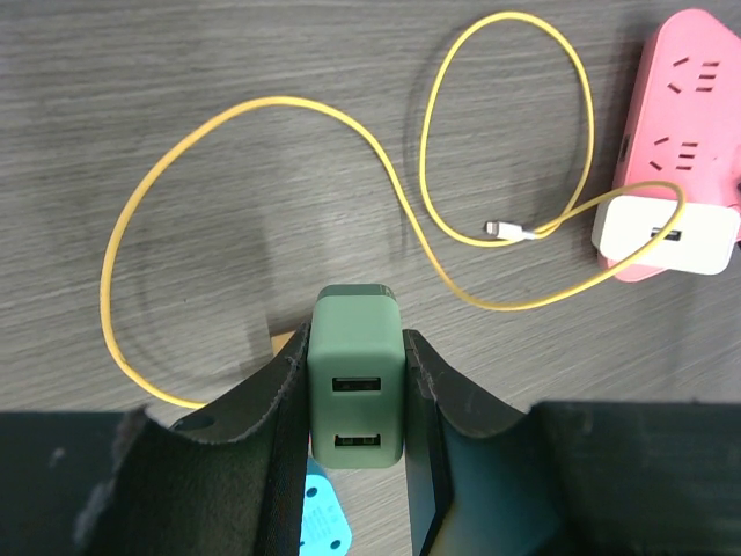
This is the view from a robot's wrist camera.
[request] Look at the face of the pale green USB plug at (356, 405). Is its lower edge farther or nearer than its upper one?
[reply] Farther
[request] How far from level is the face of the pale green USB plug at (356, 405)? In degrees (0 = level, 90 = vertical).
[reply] 26°
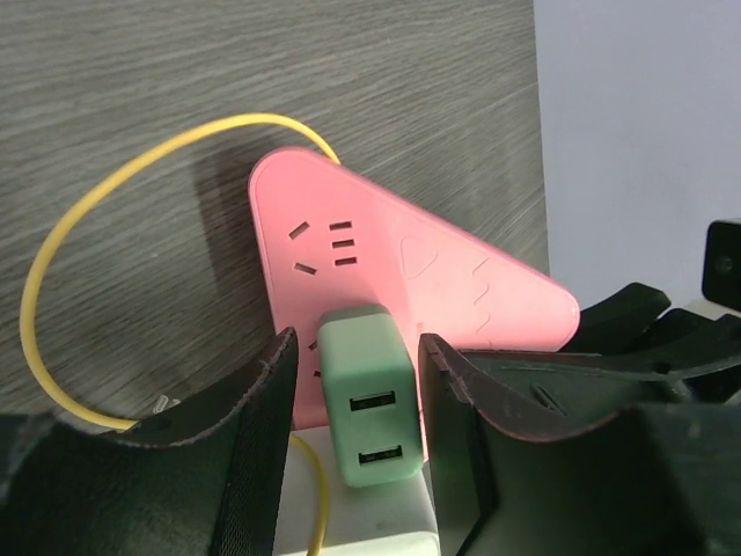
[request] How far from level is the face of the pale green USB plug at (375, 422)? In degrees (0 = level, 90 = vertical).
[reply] 42°
